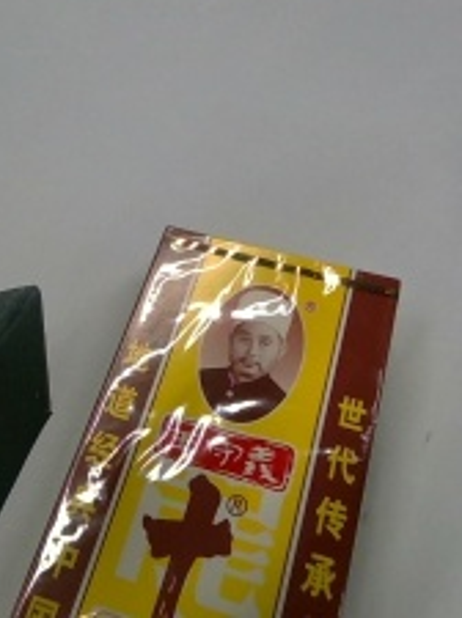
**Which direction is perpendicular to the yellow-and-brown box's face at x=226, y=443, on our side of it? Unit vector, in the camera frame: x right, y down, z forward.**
x=0.00, y=-0.44, z=-0.90

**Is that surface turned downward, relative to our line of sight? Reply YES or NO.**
NO

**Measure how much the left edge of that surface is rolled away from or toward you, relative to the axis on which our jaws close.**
2 degrees away.

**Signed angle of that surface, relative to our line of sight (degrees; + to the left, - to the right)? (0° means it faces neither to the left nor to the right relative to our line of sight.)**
0

